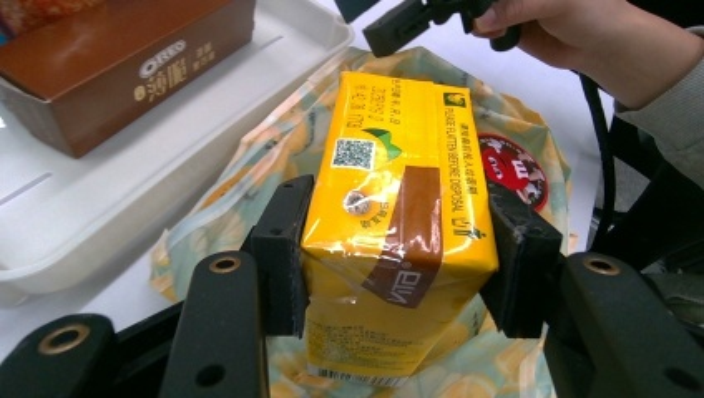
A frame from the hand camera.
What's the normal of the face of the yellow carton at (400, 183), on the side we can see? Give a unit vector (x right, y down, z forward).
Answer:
(0.10, -0.57, -0.81)
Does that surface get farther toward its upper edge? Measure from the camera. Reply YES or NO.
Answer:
YES
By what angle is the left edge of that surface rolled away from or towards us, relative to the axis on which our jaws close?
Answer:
Towards us by 6 degrees
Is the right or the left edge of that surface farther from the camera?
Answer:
The right edge
